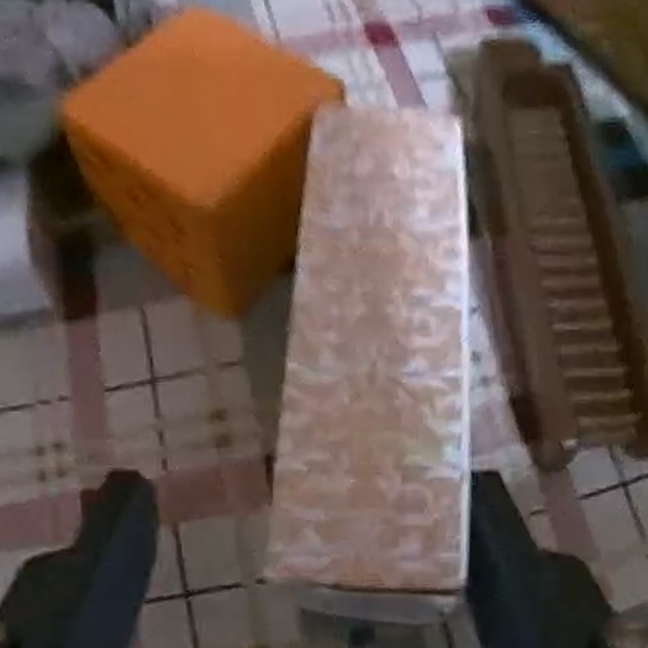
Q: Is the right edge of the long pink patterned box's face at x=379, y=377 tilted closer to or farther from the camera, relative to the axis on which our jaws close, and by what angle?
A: closer by 5 degrees
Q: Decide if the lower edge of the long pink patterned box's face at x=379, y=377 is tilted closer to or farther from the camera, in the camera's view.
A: closer
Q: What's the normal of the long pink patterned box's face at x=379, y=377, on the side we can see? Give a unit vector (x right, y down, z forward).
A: (-0.04, -0.44, -0.90)
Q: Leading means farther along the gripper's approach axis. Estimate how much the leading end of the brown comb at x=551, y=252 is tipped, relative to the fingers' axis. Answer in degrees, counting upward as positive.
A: 46
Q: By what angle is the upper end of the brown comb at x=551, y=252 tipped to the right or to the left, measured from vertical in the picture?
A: left by 13 degrees
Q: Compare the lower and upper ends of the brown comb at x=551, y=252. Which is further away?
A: upper
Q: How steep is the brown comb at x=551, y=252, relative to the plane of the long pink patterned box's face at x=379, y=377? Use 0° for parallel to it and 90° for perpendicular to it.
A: 0 degrees
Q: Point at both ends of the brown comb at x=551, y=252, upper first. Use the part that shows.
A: x=492, y=38 and x=594, y=470
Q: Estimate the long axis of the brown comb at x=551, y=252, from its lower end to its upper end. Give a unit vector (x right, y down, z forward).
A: (-0.06, -0.90, 0.44)
